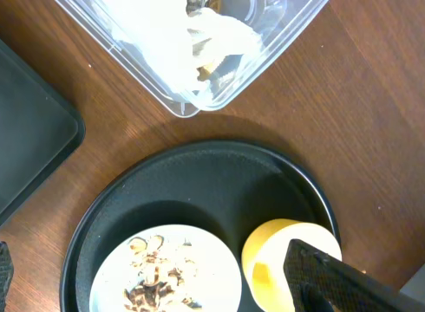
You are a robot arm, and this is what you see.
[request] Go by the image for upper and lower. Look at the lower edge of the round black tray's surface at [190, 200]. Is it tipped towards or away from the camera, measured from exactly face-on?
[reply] away
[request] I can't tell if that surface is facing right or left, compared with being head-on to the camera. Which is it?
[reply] right
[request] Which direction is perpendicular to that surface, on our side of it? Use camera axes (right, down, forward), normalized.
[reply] (0.38, 0.14, -0.91)
